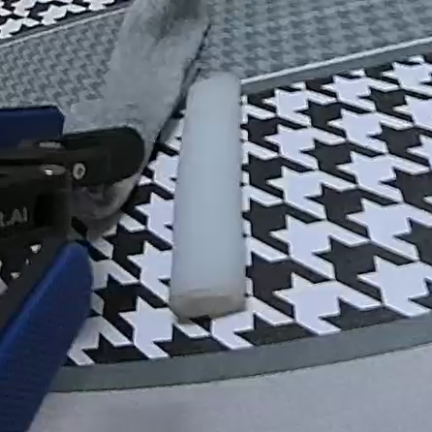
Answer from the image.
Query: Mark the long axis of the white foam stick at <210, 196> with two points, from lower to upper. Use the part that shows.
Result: <209, 319> and <214, 73>
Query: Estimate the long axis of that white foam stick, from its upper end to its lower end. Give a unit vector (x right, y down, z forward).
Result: [-0.01, 0.73, -0.68]
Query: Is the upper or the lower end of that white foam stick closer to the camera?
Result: the lower end
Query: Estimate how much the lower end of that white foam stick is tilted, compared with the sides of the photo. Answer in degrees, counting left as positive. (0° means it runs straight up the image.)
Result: 1
